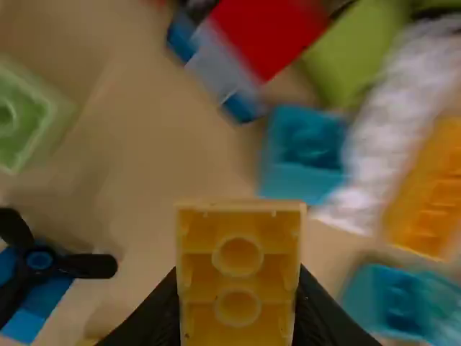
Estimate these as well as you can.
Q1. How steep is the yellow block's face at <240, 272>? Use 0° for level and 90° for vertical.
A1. 4°

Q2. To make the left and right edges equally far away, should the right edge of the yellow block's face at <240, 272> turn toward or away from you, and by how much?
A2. turn it 3° toward me

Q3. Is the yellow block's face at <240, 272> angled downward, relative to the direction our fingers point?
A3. nope

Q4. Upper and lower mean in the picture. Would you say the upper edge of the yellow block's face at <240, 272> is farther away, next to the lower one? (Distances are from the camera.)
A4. nope

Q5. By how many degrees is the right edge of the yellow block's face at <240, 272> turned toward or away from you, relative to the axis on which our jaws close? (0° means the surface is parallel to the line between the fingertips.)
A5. 1° away

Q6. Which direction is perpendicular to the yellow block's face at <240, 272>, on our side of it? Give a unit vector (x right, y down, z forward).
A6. [0.00, 0.30, -0.95]

